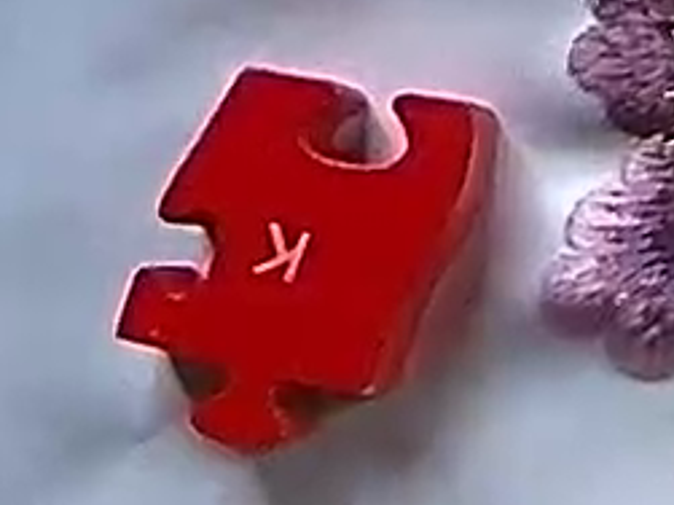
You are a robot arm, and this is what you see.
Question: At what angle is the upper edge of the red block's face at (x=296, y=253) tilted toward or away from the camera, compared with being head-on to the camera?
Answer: 0 deg.

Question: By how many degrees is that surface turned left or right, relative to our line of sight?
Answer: Left by 16 deg.

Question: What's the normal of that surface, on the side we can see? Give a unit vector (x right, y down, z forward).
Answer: x=-0.26, y=0.00, z=-0.97

